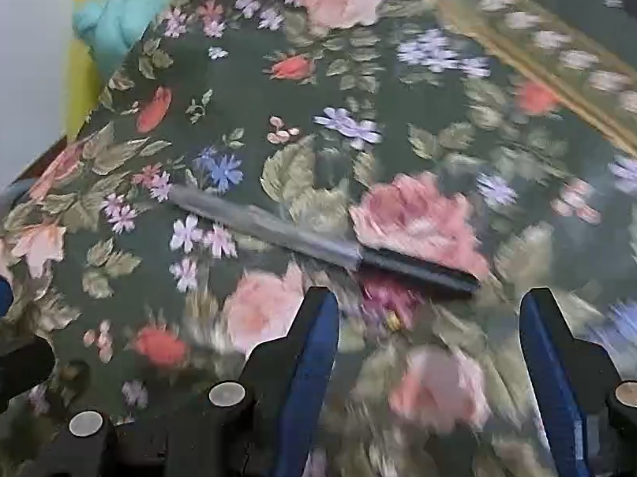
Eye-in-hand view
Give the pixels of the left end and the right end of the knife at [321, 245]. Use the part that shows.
[168, 194] and [477, 289]
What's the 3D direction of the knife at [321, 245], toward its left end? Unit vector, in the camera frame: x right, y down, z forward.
[-0.94, -0.29, 0.18]
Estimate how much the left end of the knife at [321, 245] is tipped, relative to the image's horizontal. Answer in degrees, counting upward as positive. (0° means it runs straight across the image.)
17
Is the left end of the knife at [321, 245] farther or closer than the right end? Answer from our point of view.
Farther.
